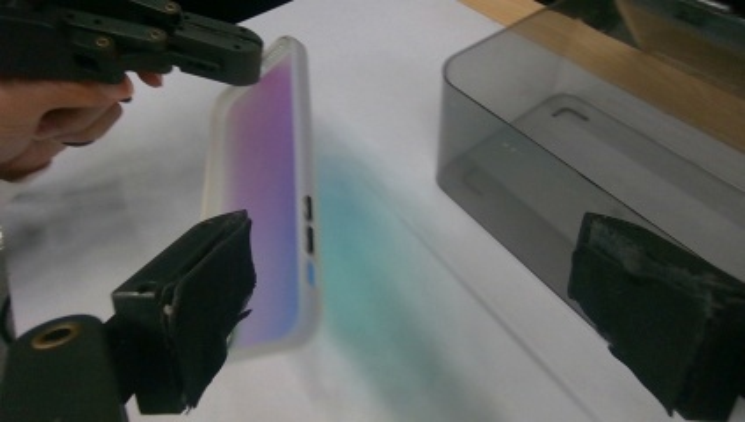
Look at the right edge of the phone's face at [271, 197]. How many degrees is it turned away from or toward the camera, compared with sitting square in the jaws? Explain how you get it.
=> Normal (right, down, forward): [-0.68, -0.26, -0.68]
Line between the fingertips: [1.00, 0.01, 0.01]
Result: Toward the camera by 43 degrees.
